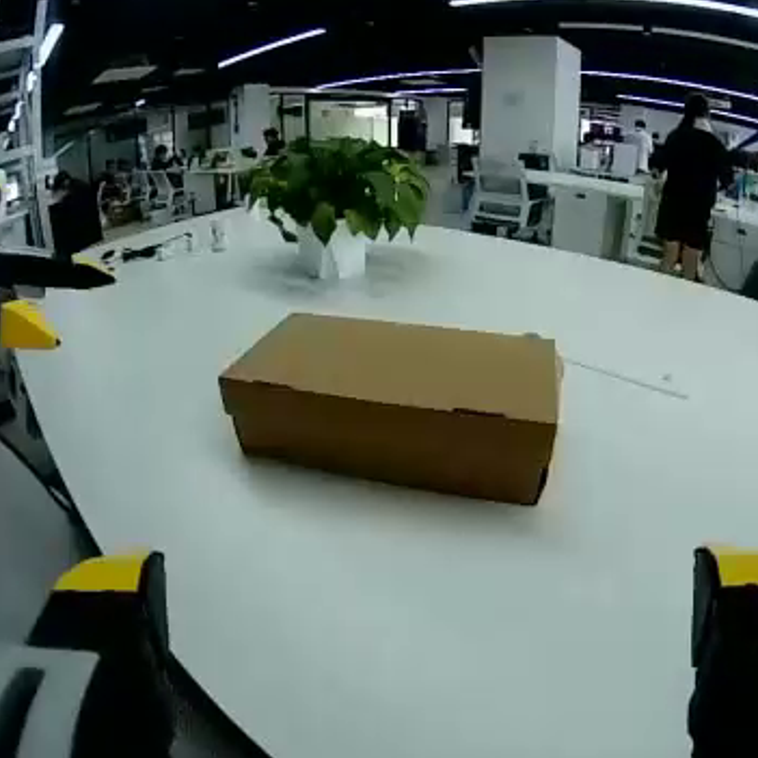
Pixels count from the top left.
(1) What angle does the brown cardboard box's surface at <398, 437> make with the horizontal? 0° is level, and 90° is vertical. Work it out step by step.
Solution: Normal (right, down, forward): [-0.32, 0.52, -0.80]
Up: [-0.04, -0.86, -0.51]
Result: 89 degrees
